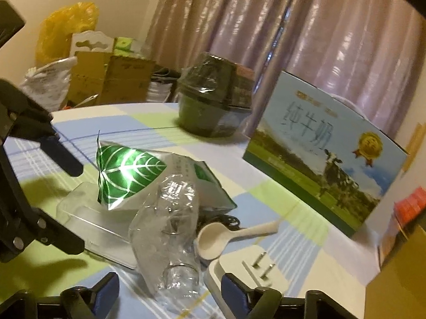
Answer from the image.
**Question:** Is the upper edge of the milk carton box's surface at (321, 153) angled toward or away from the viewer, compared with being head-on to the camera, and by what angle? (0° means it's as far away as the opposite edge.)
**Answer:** 6 degrees toward

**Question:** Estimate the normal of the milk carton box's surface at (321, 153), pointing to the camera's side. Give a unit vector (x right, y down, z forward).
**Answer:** x=-0.50, y=0.15, z=-0.85

